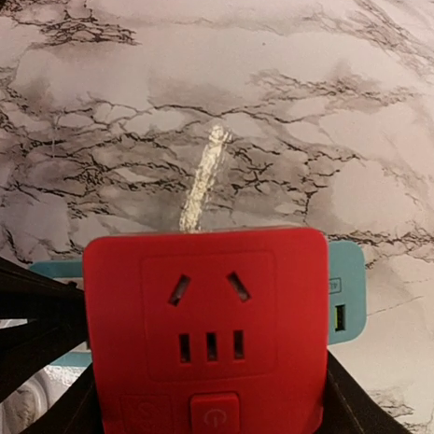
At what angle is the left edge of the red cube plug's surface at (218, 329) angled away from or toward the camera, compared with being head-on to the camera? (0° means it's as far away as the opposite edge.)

5 degrees toward

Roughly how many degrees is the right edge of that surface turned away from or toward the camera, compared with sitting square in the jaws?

2 degrees away

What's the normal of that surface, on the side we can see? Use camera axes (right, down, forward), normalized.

[0.09, -0.04, -1.00]

